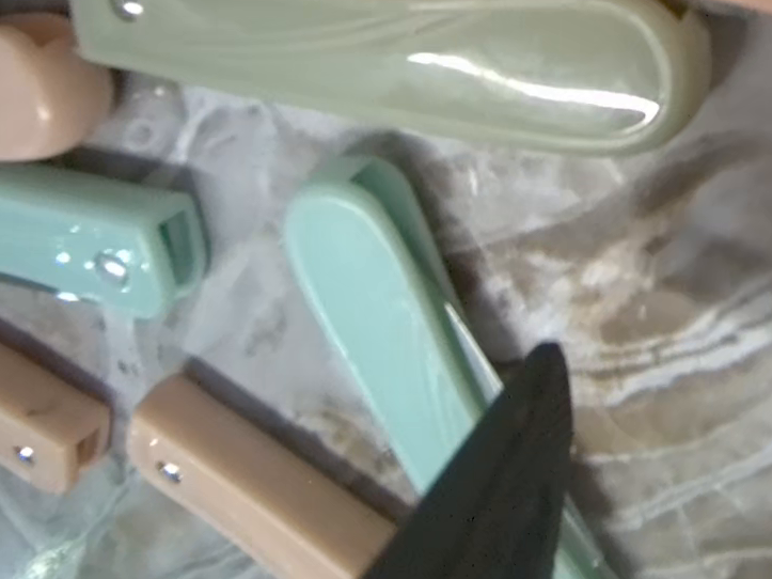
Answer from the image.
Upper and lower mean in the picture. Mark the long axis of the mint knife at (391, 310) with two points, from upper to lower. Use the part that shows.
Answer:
(320, 165) and (466, 462)
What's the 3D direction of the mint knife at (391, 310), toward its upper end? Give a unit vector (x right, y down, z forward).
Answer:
[-0.47, -0.82, -0.33]
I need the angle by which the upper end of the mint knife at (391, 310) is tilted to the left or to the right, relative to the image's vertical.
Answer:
26 degrees left
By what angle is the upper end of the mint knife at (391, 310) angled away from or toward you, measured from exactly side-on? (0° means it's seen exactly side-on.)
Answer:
21 degrees toward
